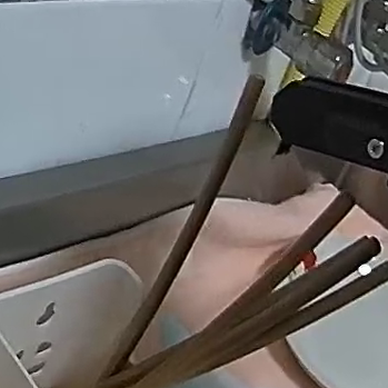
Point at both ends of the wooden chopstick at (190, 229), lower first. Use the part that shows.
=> (107, 376) and (259, 76)
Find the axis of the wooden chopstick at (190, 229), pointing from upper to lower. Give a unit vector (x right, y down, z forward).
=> x=-0.43, y=0.86, z=0.27
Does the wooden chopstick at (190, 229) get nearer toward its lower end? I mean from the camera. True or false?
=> false
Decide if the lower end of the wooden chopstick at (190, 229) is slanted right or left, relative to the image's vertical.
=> left
